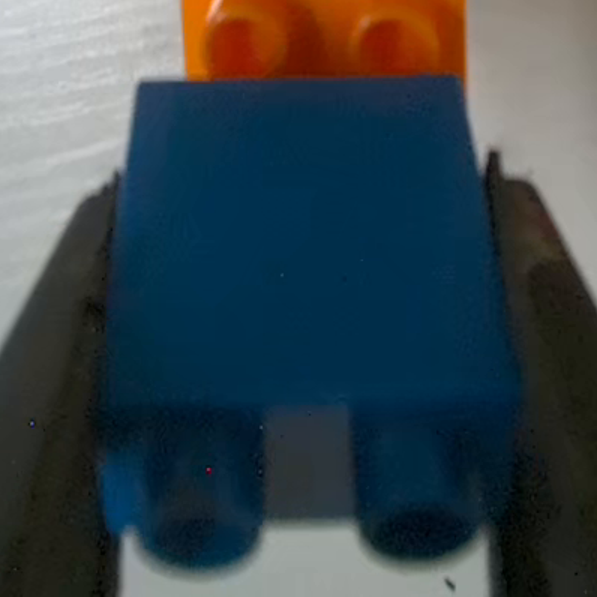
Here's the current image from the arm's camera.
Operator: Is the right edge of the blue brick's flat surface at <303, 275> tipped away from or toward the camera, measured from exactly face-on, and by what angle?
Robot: 1° toward the camera.
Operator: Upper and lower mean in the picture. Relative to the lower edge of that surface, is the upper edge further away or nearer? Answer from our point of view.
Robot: Further away.
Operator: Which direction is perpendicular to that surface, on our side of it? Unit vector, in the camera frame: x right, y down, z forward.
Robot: [-0.01, -0.53, -0.85]
